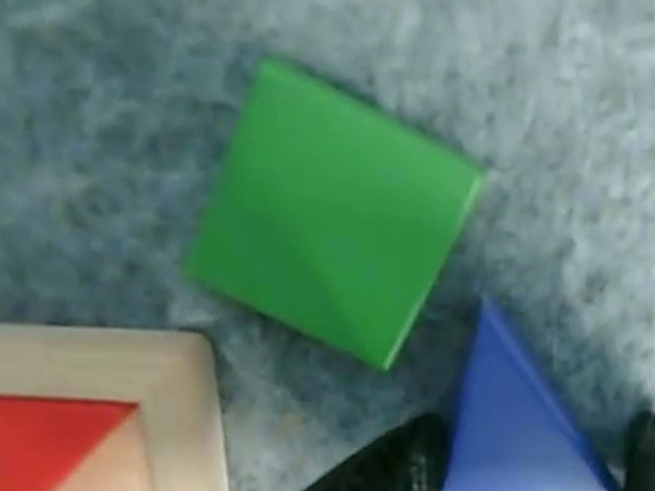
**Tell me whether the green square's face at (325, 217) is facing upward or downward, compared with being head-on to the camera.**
down

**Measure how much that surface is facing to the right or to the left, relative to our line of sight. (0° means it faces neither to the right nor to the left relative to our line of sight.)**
left by 16°

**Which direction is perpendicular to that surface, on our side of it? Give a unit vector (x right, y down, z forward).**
[-0.26, 0.20, -0.94]

